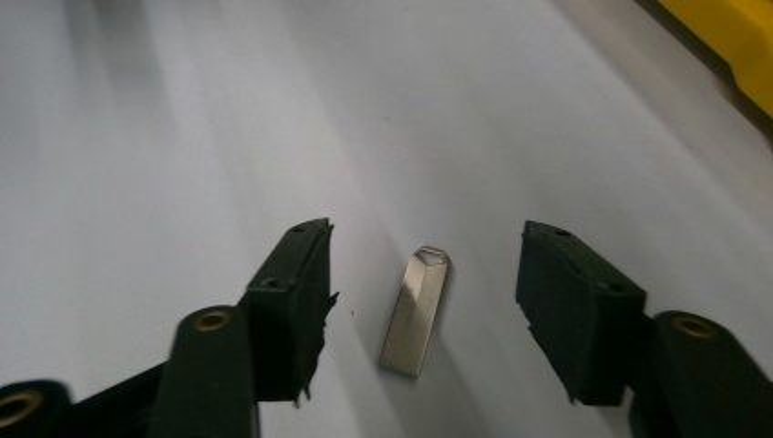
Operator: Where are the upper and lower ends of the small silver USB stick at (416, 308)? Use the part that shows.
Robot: (433, 247) and (398, 372)
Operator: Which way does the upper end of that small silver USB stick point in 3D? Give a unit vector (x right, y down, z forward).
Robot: x=0.30, y=-0.86, z=0.41
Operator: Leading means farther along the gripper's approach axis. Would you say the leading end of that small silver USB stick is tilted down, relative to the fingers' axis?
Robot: no
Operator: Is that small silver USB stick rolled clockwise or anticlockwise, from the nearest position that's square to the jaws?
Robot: clockwise
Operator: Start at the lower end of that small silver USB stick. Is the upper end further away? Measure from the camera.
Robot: yes
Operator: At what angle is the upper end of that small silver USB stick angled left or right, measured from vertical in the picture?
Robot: 16° right
